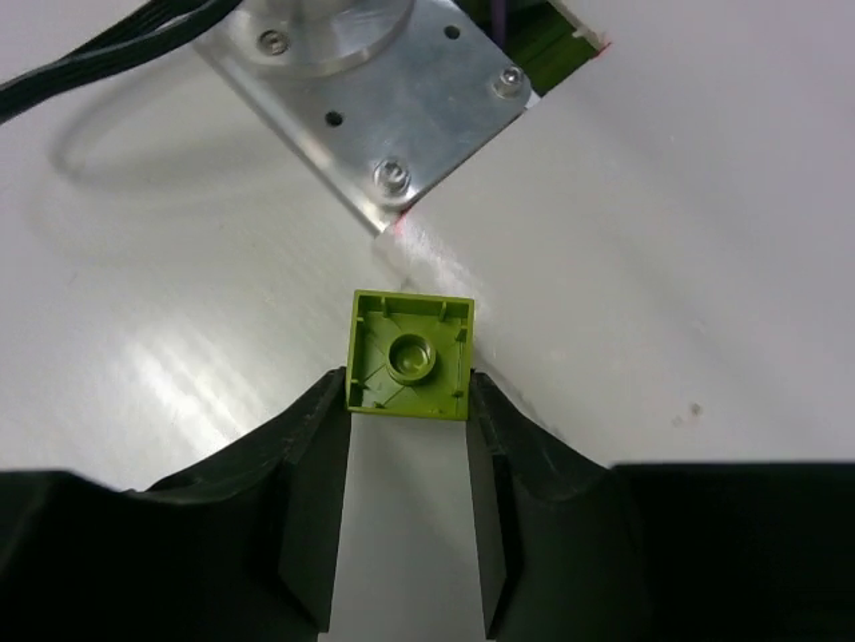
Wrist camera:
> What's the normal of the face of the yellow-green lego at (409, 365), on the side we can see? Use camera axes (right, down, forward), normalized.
[0.05, -0.21, -0.98]
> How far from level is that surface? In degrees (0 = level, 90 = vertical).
4 deg
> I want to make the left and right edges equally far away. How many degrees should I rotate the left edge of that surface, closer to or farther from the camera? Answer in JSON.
{"turn": "farther", "degrees": 1}
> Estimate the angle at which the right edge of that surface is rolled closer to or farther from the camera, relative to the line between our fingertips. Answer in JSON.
{"direction": "farther", "degrees": 3}
